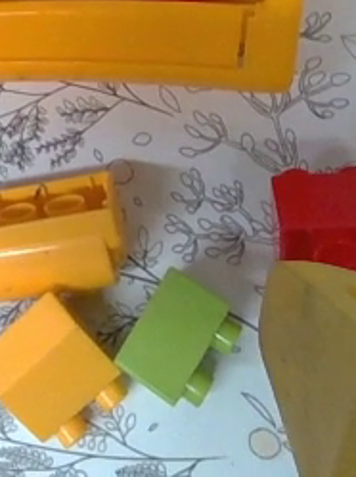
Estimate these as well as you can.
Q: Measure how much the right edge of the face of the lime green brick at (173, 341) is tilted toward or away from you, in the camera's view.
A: toward me by 2°
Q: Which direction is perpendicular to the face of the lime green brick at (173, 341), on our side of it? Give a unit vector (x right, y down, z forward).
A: [-0.03, -0.14, -0.99]
